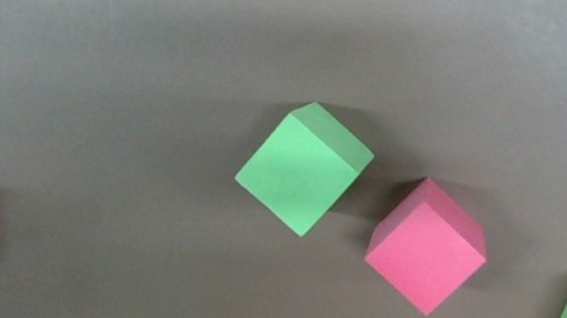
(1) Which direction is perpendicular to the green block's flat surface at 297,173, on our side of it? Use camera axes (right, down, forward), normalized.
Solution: (-0.31, 0.23, -0.92)
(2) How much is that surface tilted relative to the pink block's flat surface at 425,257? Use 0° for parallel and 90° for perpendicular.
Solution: 2 deg.
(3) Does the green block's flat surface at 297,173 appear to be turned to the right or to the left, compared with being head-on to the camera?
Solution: Left.
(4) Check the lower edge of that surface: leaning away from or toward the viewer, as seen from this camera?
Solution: Away.
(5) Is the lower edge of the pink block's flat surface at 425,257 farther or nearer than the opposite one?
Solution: Farther.
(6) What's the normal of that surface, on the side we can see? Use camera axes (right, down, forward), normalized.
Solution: (-0.29, 0.25, -0.92)
